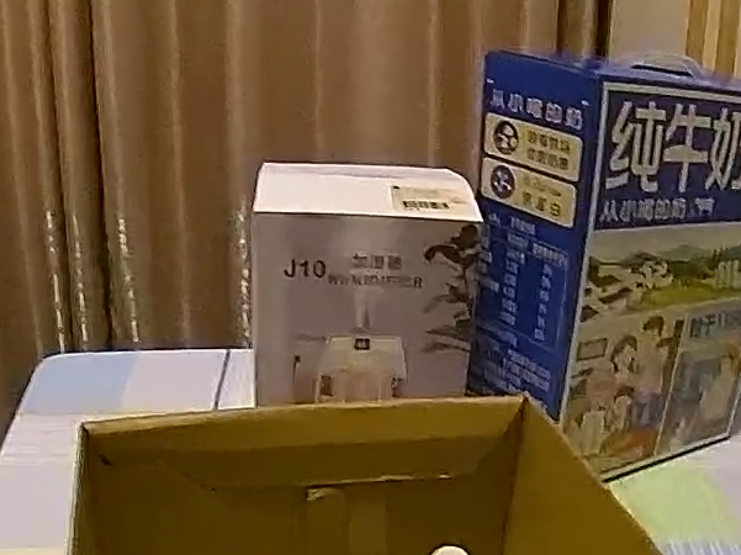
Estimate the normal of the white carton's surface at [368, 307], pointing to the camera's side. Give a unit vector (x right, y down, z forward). (0.06, 0.32, -0.94)
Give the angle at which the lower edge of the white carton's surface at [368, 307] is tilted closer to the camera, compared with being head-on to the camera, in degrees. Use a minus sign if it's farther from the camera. -21
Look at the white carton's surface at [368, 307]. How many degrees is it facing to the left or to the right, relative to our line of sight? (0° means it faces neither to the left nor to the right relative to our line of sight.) To the right by 3 degrees
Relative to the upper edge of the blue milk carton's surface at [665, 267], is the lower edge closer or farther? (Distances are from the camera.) Farther
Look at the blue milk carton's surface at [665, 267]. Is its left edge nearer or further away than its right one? Nearer
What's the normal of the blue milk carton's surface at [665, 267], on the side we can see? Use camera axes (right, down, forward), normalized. (0.56, 0.28, -0.78)
